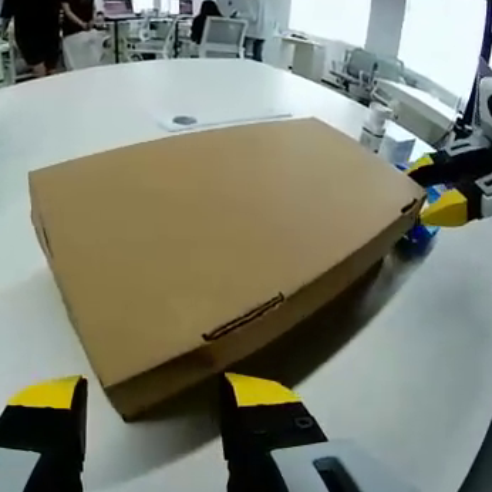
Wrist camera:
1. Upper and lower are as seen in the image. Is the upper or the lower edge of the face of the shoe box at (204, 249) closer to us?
Lower.
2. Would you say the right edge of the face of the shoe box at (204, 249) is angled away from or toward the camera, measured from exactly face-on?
Away.
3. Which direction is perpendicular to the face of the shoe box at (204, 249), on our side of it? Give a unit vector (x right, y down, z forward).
[0.20, -0.70, -0.69]
